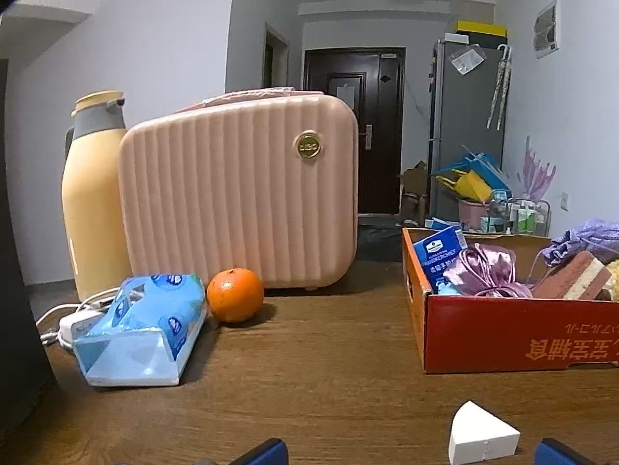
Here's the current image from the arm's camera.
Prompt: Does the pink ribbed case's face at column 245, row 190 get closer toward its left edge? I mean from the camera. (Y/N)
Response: N

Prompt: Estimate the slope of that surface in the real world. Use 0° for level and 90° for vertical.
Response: 90 degrees

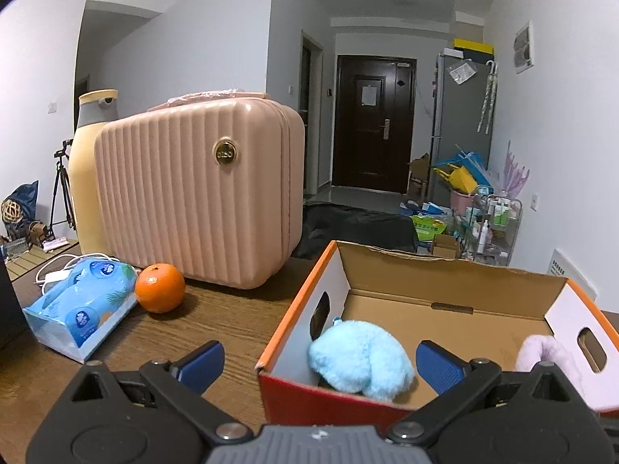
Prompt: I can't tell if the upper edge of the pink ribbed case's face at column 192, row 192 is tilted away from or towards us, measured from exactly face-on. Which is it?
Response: towards

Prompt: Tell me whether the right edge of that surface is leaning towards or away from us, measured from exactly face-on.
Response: towards

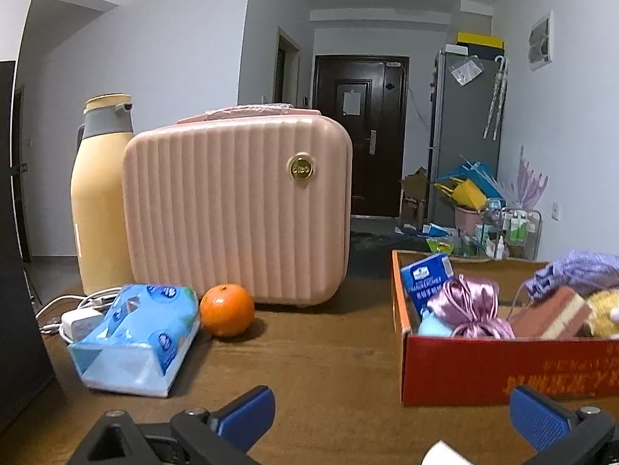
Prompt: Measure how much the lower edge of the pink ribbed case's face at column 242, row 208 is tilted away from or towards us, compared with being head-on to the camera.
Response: 10 degrees away

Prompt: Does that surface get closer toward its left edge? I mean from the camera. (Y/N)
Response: N

